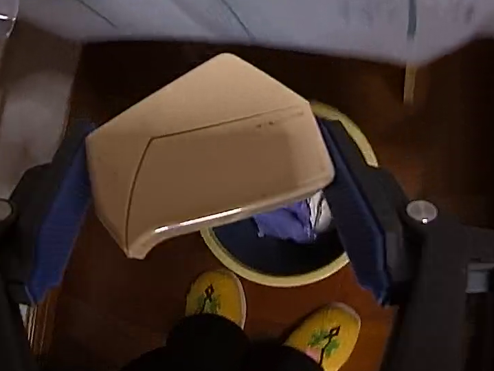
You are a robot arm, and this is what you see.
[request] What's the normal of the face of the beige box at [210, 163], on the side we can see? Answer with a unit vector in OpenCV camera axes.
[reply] x=0.02, y=-0.27, z=-0.96
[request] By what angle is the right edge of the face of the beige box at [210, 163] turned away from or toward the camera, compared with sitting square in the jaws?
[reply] 4° toward the camera
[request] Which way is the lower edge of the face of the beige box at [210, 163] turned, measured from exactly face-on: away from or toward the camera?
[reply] toward the camera
